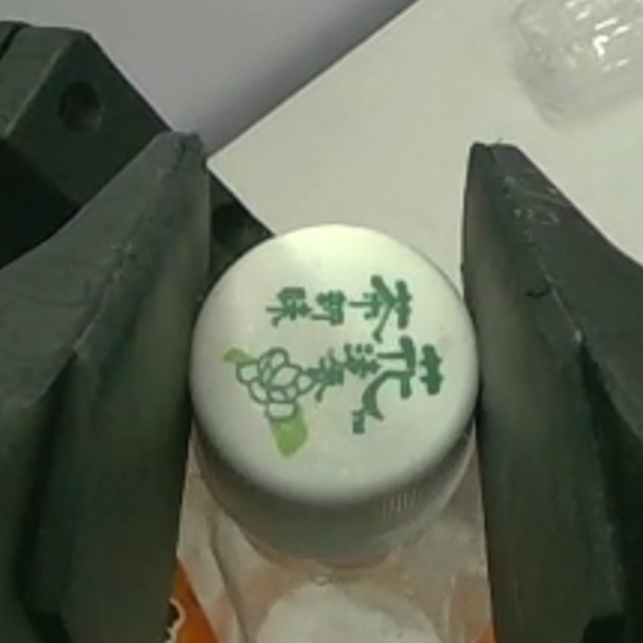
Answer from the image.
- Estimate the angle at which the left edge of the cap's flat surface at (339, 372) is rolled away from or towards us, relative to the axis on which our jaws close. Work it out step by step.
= Normal (right, down, forward): x=-0.07, y=-0.38, z=-0.92
Line between the fingertips: x=1.00, y=0.00, z=-0.02
Result: Away by 3°
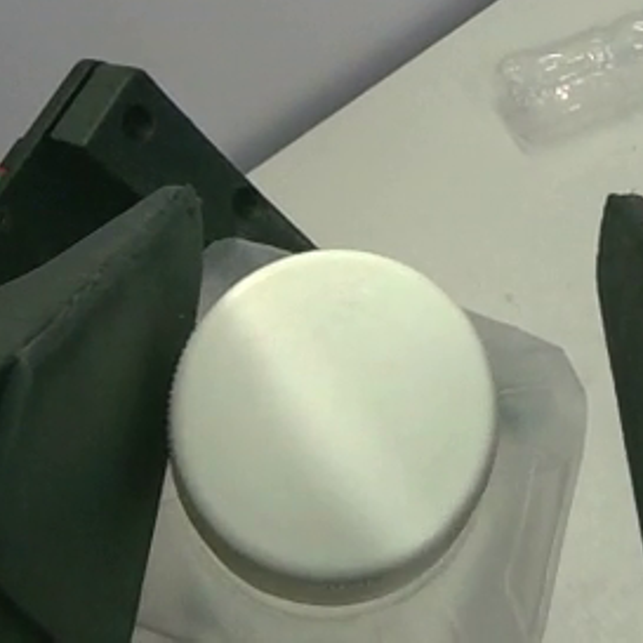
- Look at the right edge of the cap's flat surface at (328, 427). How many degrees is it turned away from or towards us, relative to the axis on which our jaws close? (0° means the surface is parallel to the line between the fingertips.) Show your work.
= Normal (right, down, forward): x=0.01, y=-0.39, z=-0.92
Line between the fingertips: x=1.00, y=0.01, z=-0.08
Result: Away by 5°
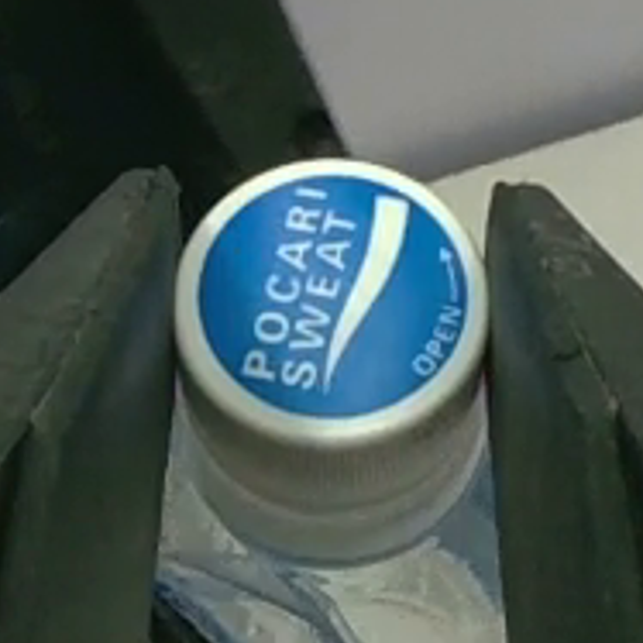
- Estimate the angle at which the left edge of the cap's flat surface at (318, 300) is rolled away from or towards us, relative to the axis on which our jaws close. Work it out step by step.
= Normal (right, down, forward): x=-0.17, y=-0.27, z=-0.95
Line between the fingertips: x=1.00, y=0.00, z=-0.02
Result: Away by 9°
